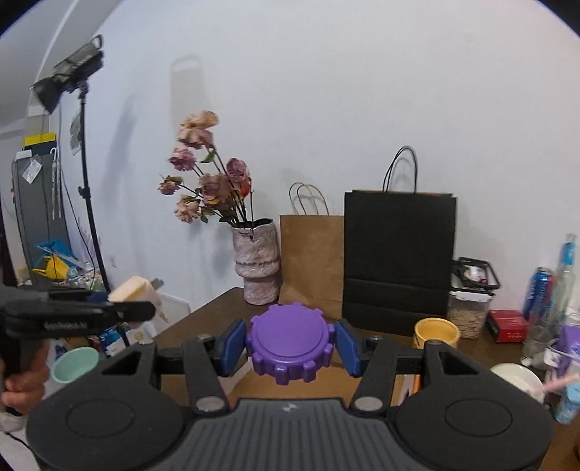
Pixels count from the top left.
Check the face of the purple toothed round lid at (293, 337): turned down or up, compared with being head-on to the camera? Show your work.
Normal (right, down, forward): x=-0.06, y=-0.83, z=-0.55
Result: Up.

